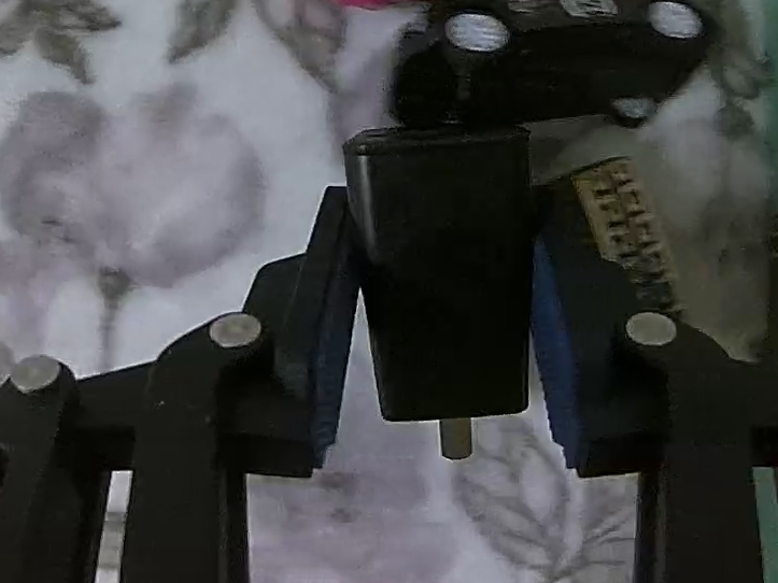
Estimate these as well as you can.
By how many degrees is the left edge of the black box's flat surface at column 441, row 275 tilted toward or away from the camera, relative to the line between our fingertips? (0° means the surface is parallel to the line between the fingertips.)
2 degrees away.
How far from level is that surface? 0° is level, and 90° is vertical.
24 degrees.
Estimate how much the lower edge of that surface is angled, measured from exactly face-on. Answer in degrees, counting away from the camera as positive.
25
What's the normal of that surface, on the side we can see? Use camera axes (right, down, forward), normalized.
(-0.08, 0.45, -0.89)
